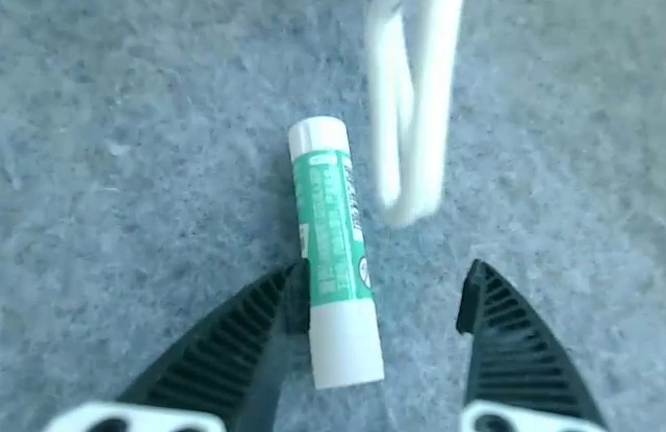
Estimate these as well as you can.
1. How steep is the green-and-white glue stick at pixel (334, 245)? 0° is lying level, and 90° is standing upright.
1 degree.
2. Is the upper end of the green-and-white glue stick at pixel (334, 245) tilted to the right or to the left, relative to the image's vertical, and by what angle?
To the left by 7 degrees.
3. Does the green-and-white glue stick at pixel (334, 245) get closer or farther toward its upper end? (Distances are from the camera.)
Farther.
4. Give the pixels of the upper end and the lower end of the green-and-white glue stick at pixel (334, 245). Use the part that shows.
(318, 116) and (350, 385)
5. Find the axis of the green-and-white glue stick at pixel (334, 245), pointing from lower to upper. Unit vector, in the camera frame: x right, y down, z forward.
[-0.11, -0.95, 0.30]
